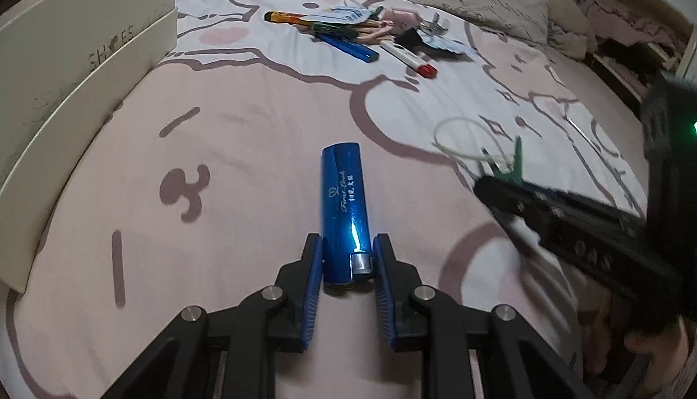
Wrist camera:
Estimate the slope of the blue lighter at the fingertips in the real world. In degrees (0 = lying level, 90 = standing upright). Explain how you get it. Ends: lower column 350, row 287; upper column 337, row 143
Axis, upper to lower (right, down, forward): x=0.09, y=0.82, z=-0.57
Up: x=0.17, y=-0.58, z=-0.80
Result: 0°
